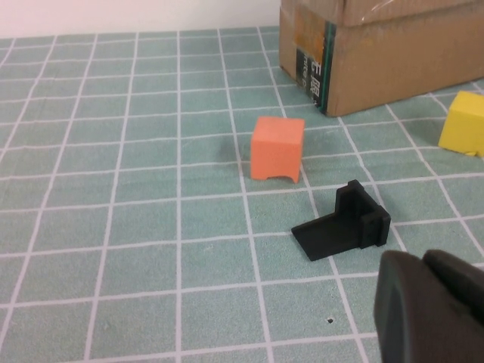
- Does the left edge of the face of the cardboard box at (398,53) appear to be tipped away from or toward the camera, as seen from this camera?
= Toward the camera.
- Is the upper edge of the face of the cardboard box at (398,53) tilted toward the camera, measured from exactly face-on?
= Yep.
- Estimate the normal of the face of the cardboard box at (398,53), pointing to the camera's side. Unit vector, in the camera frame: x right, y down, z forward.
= x=0.39, y=0.61, z=-0.69
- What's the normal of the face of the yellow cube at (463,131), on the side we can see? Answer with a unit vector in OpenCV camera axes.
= x=-0.56, y=0.55, z=-0.62
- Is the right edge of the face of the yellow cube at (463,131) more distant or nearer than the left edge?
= Nearer.
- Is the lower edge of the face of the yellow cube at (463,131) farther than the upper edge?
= Yep.
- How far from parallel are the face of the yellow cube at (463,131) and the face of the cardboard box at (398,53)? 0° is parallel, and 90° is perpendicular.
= 57 degrees.
